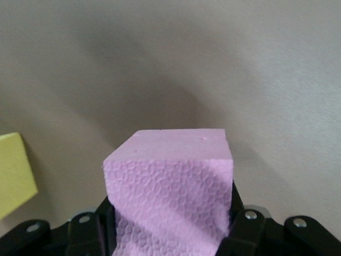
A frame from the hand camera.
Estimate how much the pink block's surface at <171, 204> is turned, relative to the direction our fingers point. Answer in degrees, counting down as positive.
0
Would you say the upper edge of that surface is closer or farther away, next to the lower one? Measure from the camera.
closer
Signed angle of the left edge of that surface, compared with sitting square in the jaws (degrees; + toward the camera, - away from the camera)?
-4
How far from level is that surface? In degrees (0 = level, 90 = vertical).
4°
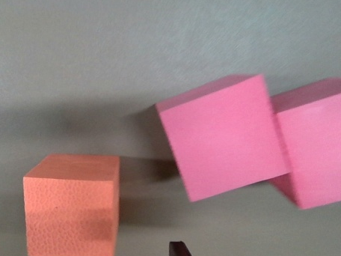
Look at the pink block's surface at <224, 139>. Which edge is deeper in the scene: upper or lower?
lower
